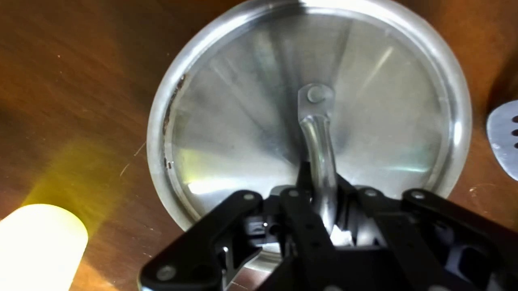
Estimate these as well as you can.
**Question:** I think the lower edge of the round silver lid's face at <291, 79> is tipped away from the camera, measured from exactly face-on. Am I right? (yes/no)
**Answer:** Yes

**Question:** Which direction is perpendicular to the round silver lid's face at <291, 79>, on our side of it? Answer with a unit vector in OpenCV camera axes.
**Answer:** x=-0.01, y=0.38, z=-0.92

